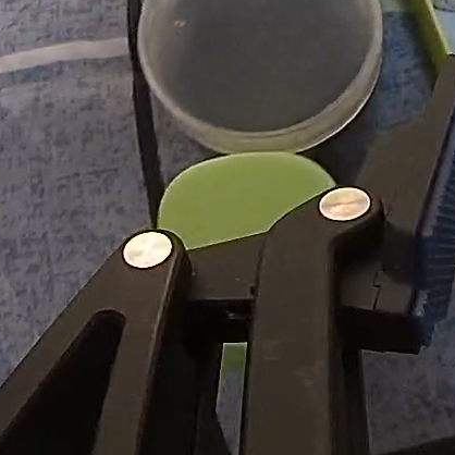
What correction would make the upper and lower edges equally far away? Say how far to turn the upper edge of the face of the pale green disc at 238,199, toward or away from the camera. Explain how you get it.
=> Normal (right, down, forward): [-0.22, -0.26, -0.94]
Result: Turn it 18 degrees toward the camera
